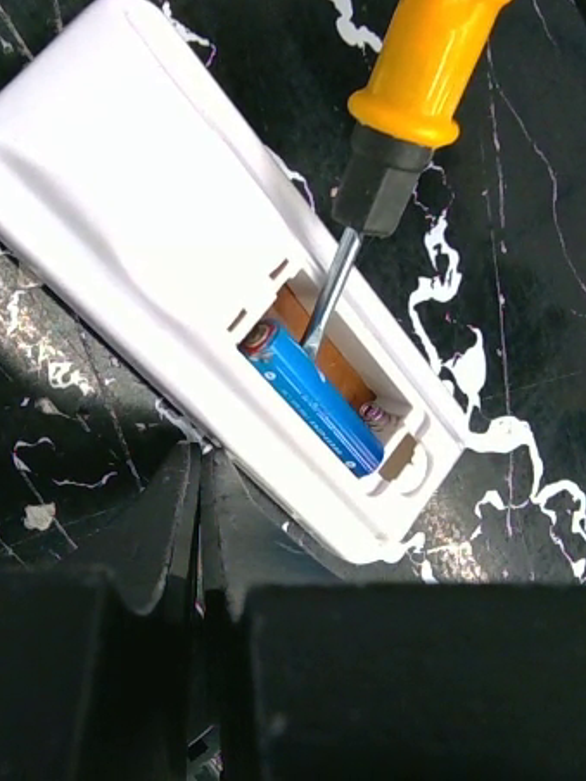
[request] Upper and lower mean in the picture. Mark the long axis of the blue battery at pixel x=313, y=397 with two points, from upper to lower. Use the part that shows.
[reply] x=252, y=329 and x=376, y=468
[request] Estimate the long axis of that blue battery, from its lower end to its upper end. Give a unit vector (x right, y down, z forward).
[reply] [-0.58, -0.64, -0.51]
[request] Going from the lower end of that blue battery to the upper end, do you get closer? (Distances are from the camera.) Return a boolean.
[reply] true
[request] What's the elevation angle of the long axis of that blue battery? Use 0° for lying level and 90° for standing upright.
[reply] 2 deg
